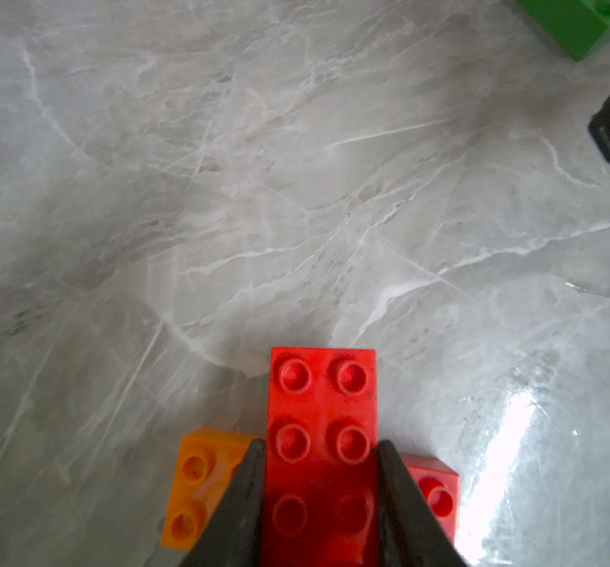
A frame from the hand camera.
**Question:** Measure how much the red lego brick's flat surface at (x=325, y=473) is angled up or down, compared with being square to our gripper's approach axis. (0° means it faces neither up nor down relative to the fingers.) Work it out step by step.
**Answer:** Normal (right, down, forward): x=0.00, y=-0.30, z=-0.95
Fingers: x=0.04, y=-0.46, z=0.89
Result: Up by 45 degrees

